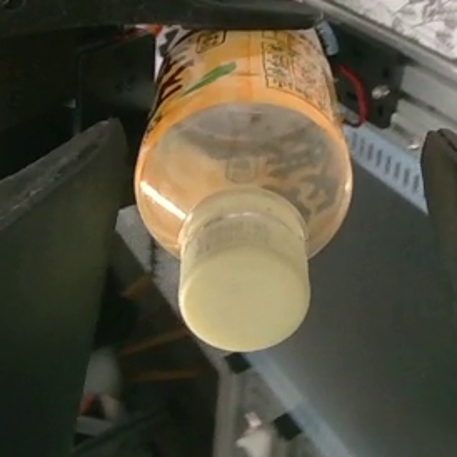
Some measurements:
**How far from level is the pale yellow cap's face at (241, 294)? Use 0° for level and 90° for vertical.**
57 degrees

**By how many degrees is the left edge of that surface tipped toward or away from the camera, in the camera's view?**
0 degrees

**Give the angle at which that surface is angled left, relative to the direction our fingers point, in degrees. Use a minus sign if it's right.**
-4

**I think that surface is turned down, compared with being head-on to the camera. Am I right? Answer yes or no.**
Yes

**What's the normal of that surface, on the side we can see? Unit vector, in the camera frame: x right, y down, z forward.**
(-0.02, 0.50, -0.87)

